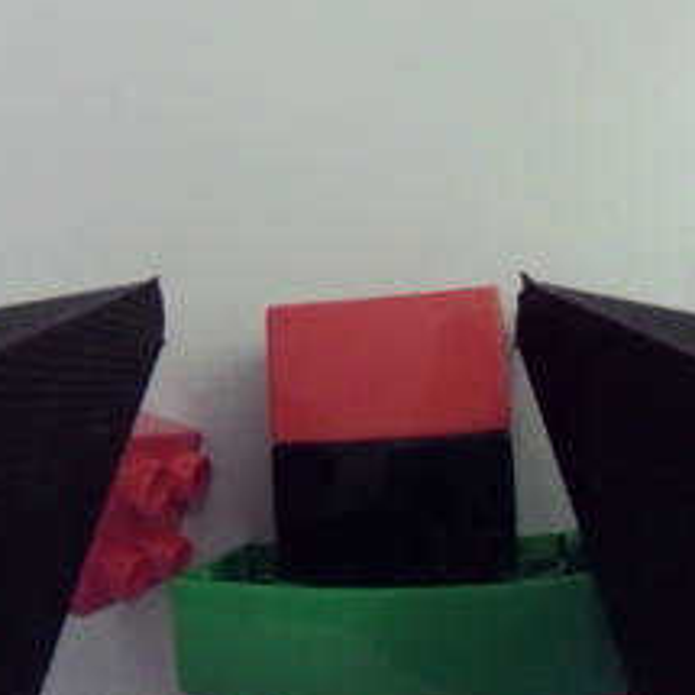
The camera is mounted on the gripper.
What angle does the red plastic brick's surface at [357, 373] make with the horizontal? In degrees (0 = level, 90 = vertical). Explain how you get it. Normal (right, down, forward): (-0.15, -0.05, -0.99)
Up: (-0.22, -0.06, -0.97)
Result: 4 degrees
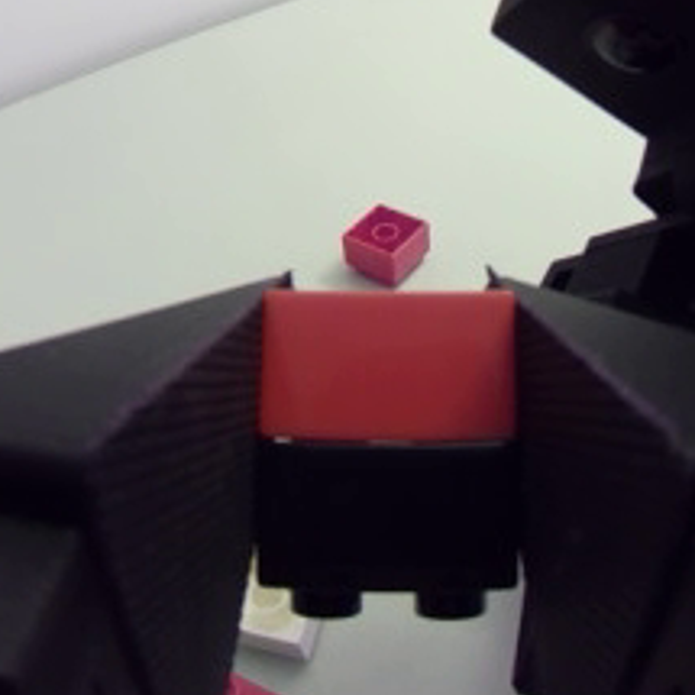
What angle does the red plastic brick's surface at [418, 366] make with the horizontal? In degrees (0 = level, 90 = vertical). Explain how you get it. Normal (right, down, forward): (-0.07, 0.09, -0.99)
Up: (-0.11, -0.66, -0.74)
Result: 47 degrees
